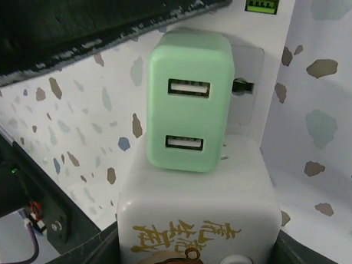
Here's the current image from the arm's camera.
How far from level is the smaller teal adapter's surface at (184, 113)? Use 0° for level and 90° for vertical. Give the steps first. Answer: Normal (right, down, forward): x=-0.11, y=0.36, z=-0.93
Up: x=-0.64, y=0.27, z=-0.72
Result: 34 deg
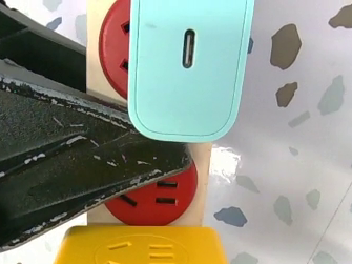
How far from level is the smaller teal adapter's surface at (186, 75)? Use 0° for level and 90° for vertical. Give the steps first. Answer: Normal (right, down, forward): x=0.08, y=0.14, z=-0.99
Up: x=-0.52, y=0.06, z=-0.85
Result: 36 deg
